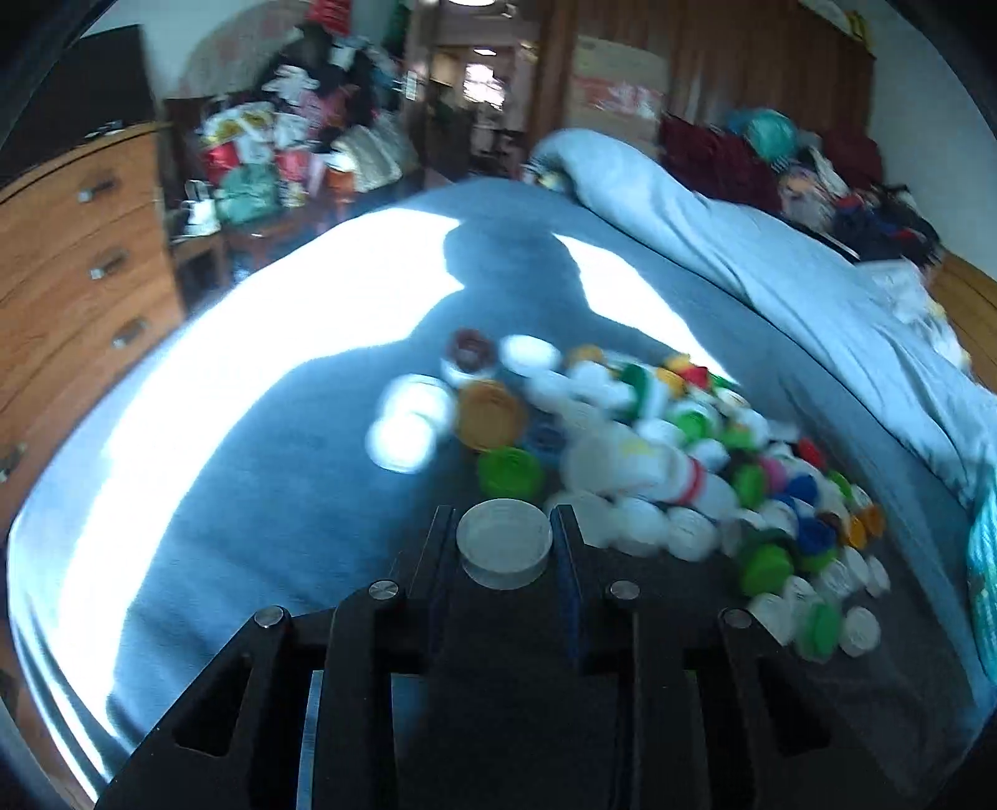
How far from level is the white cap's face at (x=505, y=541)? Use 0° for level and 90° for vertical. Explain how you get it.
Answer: Normal (right, down, forward): (-0.06, -0.87, -0.49)
Up: (0.13, -0.77, -0.63)
Result: 15 degrees.
